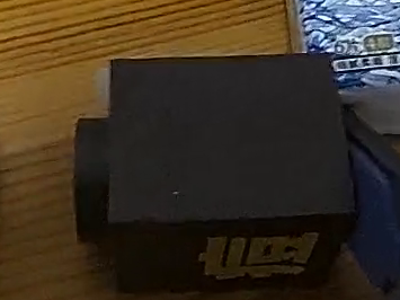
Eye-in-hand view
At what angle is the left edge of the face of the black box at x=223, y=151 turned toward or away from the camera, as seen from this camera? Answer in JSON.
{"direction": "toward", "degrees": 4}
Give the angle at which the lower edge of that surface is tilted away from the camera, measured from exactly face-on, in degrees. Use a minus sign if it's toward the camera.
-31
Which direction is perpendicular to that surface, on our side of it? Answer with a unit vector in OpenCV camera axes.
[0.04, -0.51, -0.86]
